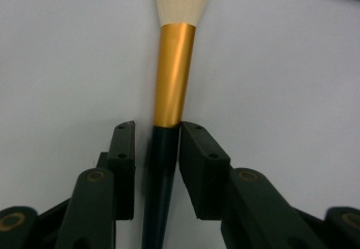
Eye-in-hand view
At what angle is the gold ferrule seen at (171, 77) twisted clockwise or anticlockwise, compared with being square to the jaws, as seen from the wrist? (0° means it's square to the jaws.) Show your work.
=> Ends: upper (177, 22); lower (166, 127)
Axis, lower to upper (right, down, forward): (0.11, -0.99, -0.08)
Fingers: (-0.17, -0.30, 0.94)
Result: Clockwise by 5°.
